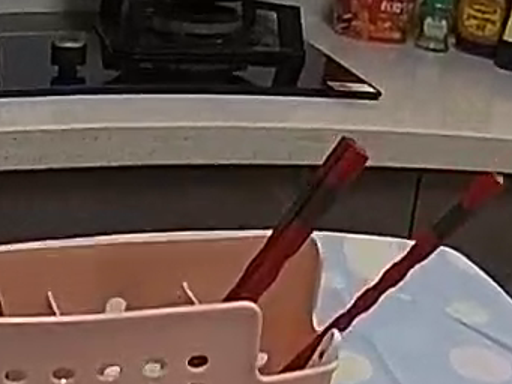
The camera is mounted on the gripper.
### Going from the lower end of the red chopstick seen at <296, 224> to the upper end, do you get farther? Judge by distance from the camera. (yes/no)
no

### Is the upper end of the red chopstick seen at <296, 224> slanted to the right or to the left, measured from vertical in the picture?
right

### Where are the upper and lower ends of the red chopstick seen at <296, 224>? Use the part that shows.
<357, 142> and <235, 307>

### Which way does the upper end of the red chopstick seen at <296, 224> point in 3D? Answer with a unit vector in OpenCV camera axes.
(0.56, -0.79, -0.25)

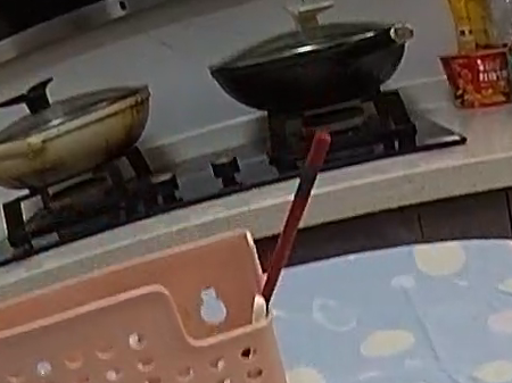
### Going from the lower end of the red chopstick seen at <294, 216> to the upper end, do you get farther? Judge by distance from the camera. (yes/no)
no

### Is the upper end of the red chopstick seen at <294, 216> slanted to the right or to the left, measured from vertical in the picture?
right

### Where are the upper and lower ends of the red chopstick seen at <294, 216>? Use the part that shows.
<326, 130> and <263, 303>

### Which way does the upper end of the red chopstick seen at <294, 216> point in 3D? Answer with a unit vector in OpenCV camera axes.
(0.27, -0.87, -0.42)

